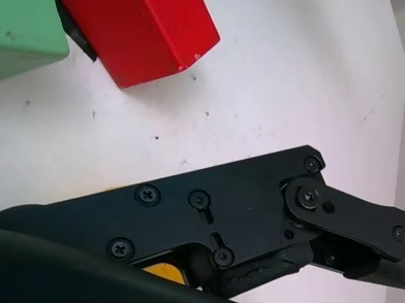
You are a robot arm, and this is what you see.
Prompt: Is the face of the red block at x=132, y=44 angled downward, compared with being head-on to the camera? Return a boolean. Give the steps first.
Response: Normal (right, down, forward): [-0.42, 0.60, -0.68]
Result: True

